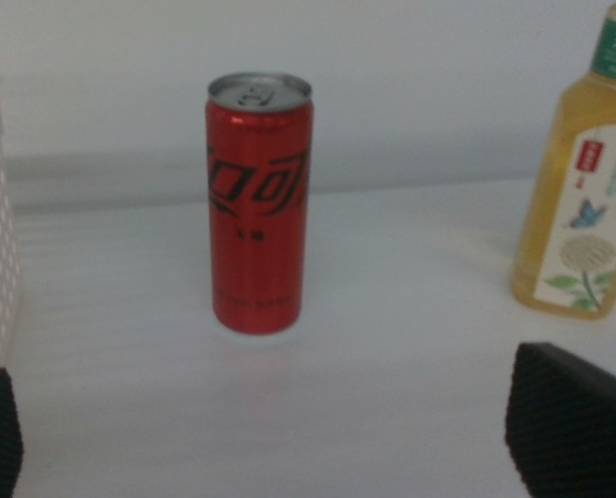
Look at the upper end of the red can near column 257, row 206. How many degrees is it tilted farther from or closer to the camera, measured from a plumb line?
Farther by 1 degree

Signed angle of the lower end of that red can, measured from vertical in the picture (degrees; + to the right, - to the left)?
-1

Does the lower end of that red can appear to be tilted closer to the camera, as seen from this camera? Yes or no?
No

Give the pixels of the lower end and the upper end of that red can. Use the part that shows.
column 255, row 335 and column 260, row 72

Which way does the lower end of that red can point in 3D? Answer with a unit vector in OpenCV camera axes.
(-0.06, 0.84, 0.54)

